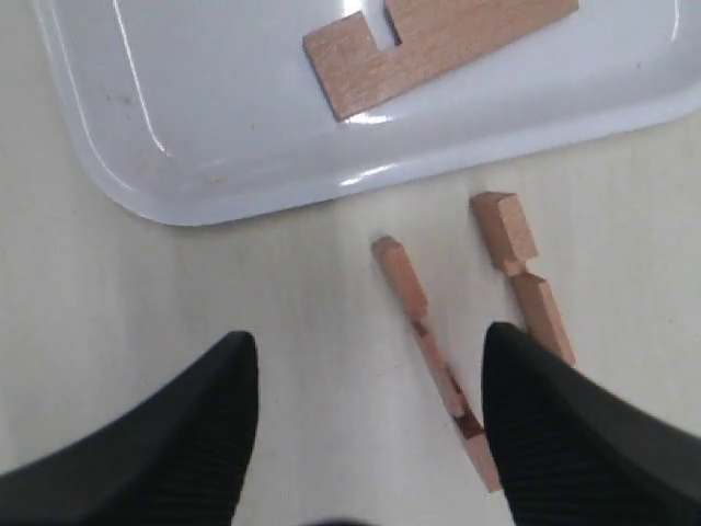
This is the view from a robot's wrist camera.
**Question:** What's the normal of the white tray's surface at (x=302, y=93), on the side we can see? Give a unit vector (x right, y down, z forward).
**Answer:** [0.08, 0.15, -0.98]

